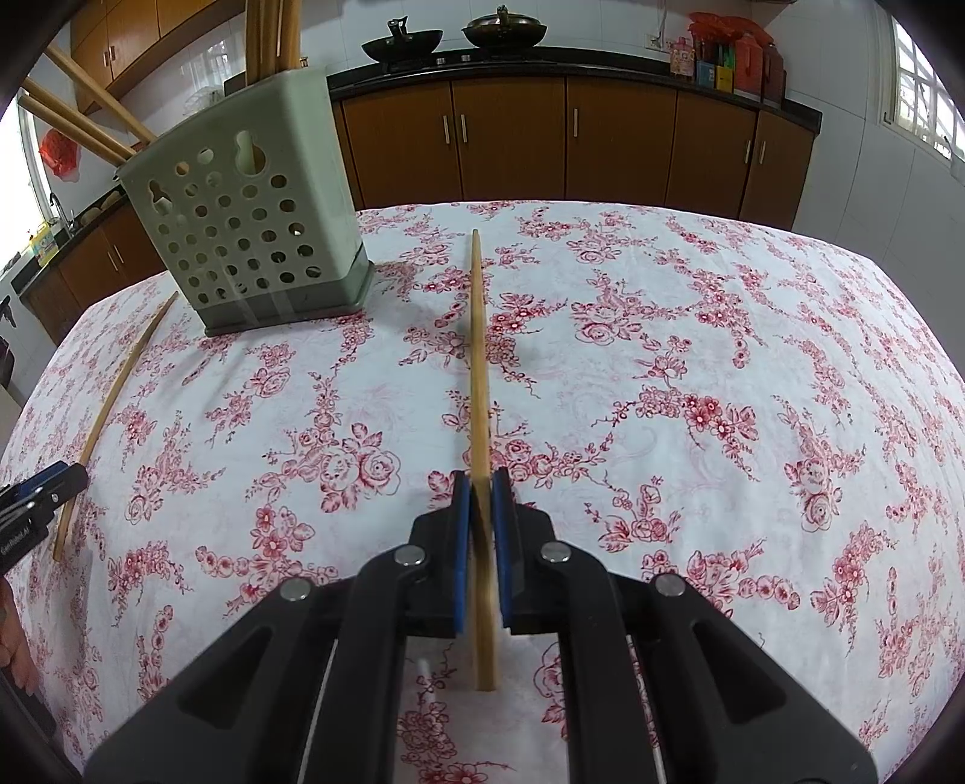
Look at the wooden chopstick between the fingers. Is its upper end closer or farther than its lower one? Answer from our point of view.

farther

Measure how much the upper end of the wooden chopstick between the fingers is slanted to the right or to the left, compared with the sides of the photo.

1° left

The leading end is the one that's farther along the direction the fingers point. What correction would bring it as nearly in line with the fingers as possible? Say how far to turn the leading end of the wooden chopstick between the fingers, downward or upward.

turn it 35° down

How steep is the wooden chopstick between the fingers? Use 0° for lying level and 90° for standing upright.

1°

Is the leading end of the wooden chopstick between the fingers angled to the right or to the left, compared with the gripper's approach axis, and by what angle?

1° left

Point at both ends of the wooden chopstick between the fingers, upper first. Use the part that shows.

(x=475, y=230) and (x=486, y=690)

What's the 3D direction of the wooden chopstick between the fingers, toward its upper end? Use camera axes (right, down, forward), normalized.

x=-0.02, y=-0.76, z=0.65

